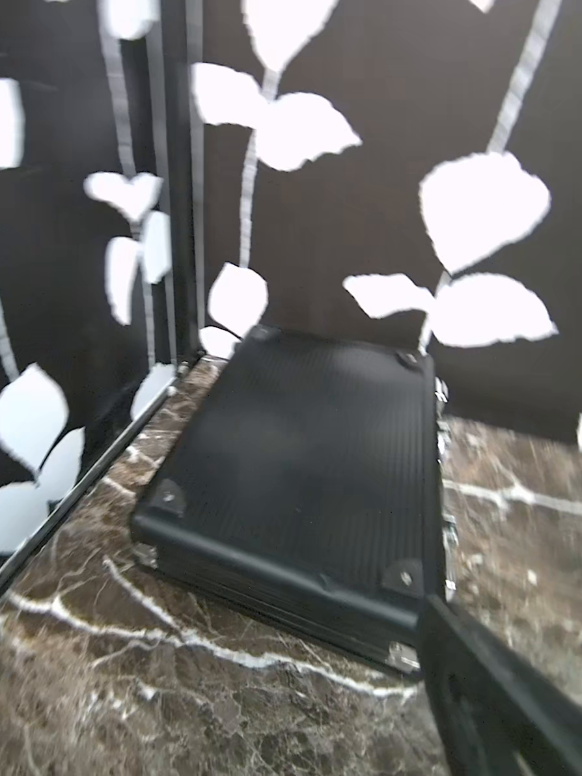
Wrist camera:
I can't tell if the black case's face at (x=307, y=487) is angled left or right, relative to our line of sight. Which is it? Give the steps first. Normal (right, down, forward): x=0.11, y=-0.82, z=-0.57
Result: Right.
